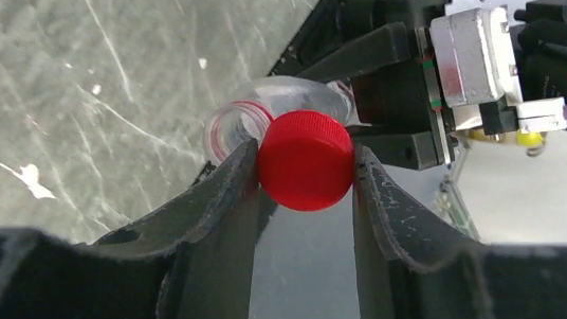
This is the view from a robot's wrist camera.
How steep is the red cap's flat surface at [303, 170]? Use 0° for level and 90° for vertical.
53°
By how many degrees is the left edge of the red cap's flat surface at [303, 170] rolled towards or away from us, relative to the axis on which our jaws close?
Away by 1°
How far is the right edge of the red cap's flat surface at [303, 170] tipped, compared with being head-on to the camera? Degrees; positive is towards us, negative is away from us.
4
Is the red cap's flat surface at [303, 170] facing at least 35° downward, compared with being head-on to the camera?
No
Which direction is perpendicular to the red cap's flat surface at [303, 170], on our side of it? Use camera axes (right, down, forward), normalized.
[-0.11, 0.37, -0.92]
